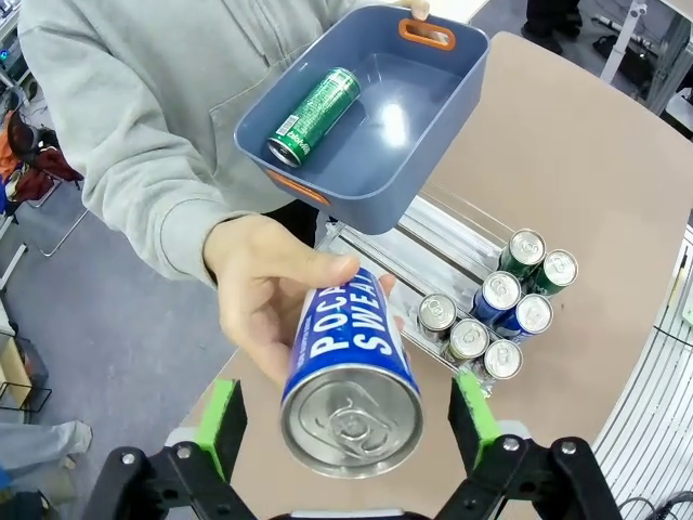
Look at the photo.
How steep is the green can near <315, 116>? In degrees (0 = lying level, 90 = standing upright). 0°
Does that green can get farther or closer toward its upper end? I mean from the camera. farther
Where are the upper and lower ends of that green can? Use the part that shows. <353, 74> and <279, 159>
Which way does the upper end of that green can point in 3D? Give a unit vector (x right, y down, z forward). [0.57, -0.80, 0.17]
